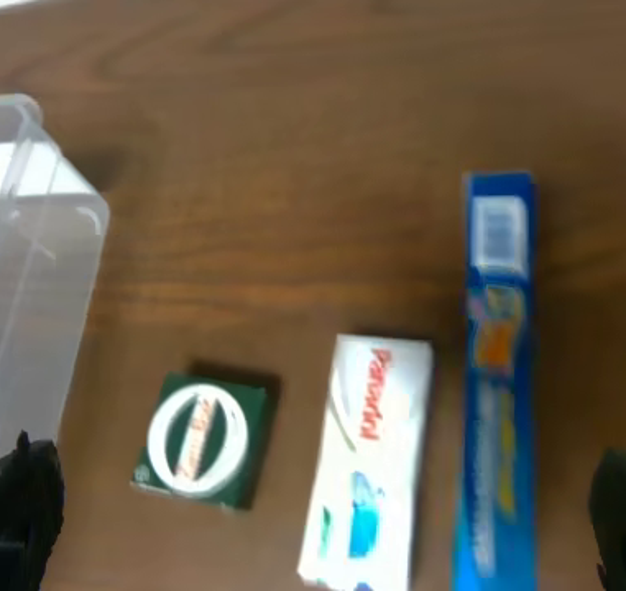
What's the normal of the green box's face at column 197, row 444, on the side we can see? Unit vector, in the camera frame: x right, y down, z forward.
x=-0.21, y=-0.38, z=-0.90

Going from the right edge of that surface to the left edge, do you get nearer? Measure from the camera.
no

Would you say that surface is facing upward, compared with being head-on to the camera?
yes

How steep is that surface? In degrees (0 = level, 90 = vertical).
0°

